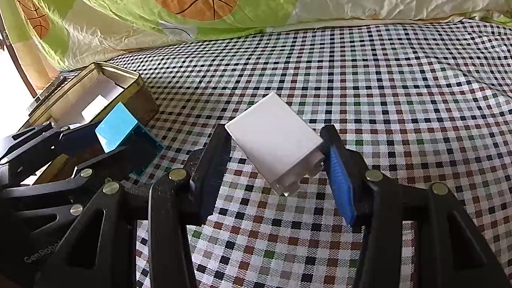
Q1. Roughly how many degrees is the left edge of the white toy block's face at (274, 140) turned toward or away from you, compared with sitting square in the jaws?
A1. Away from me by 8 degrees

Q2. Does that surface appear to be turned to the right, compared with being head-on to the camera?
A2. No

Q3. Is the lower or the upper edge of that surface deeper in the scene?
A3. The upper edge

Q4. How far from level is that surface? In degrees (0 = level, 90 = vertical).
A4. 15 degrees

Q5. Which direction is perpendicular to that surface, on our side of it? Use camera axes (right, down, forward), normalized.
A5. (-0.21, -0.39, -0.90)

